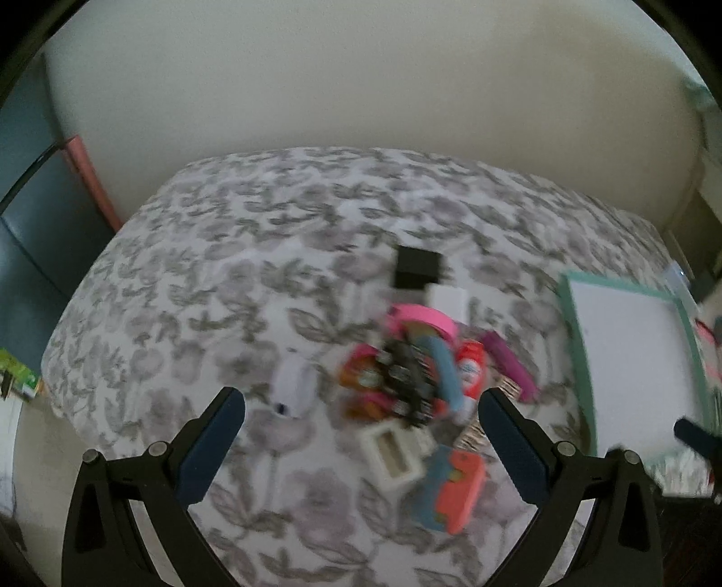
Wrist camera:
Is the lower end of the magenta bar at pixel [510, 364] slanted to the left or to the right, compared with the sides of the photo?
right
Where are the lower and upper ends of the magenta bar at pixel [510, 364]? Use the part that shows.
[535, 398] and [484, 332]
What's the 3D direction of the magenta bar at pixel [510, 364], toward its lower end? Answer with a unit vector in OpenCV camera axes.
(0.48, 0.68, -0.55)
